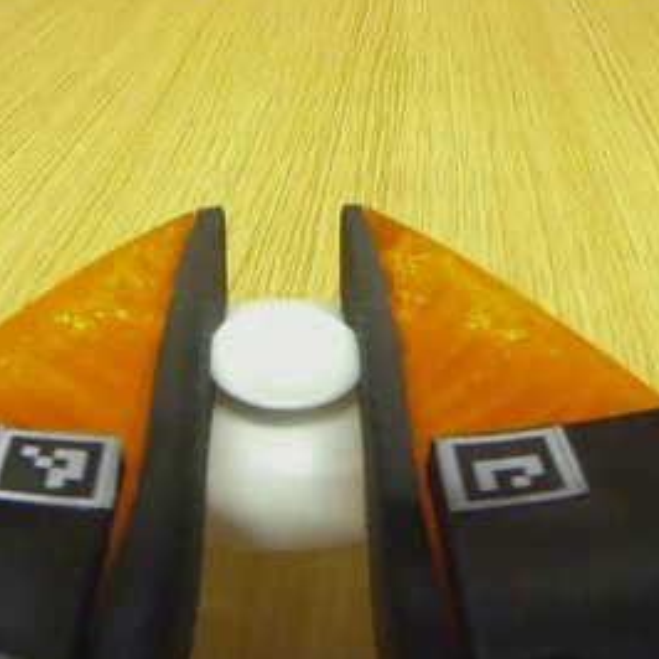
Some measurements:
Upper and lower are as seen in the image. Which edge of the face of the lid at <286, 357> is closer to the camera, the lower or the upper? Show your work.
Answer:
Normal (right, down, forward): x=0.02, y=-0.63, z=-0.78
Result: the lower edge
